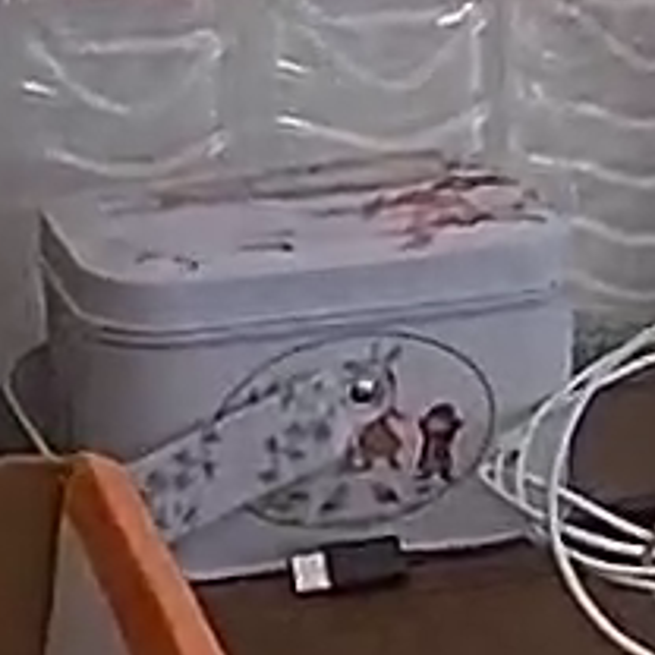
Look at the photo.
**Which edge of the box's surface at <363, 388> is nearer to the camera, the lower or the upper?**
Upper

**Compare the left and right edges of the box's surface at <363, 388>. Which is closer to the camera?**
Left

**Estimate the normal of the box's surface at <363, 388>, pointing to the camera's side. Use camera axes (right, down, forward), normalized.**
x=0.36, y=0.14, z=-0.92

